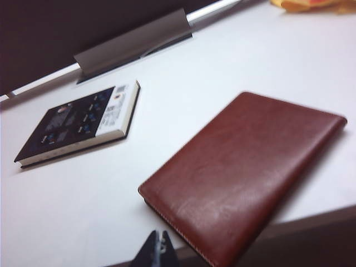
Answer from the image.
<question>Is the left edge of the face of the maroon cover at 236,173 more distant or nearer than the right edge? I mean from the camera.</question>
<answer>More distant</answer>
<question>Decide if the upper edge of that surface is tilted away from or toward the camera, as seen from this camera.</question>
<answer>Away</answer>
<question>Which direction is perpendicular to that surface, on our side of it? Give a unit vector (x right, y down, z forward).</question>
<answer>x=-0.37, y=-0.69, z=-0.62</answer>
